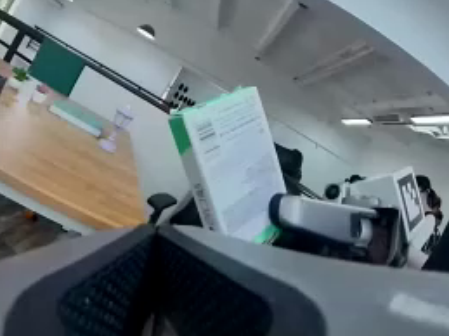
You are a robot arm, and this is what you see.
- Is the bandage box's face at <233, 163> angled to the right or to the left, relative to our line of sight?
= Right.
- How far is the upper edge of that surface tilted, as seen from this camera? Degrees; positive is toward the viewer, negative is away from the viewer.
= 2
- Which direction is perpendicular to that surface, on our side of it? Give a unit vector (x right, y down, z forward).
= (0.65, 0.05, -0.76)
